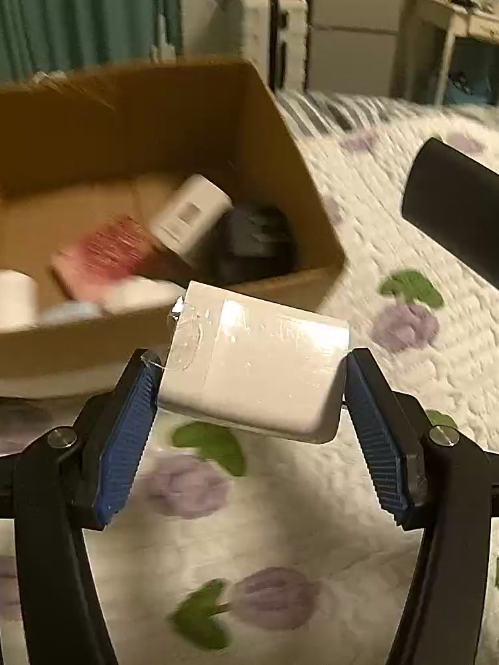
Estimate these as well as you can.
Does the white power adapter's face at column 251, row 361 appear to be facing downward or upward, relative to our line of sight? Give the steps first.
Normal (right, down, forward): [0.17, -0.32, -0.93]
Result: Upward

